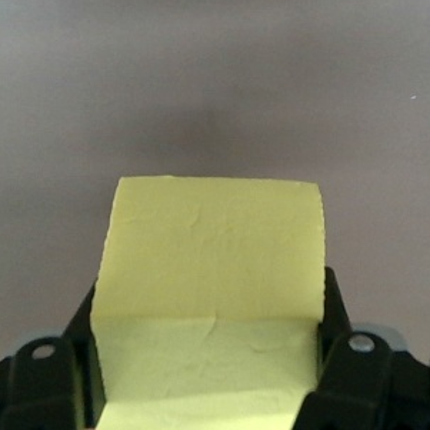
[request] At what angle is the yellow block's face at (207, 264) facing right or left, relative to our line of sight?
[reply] Left by 3°
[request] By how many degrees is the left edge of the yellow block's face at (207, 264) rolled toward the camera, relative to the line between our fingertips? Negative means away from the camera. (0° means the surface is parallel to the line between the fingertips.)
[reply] 1
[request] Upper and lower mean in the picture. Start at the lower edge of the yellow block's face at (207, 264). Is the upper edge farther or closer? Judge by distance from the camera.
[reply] Farther
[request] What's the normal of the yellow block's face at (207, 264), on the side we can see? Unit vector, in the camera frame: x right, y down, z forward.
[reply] (-0.03, -0.56, -0.83)
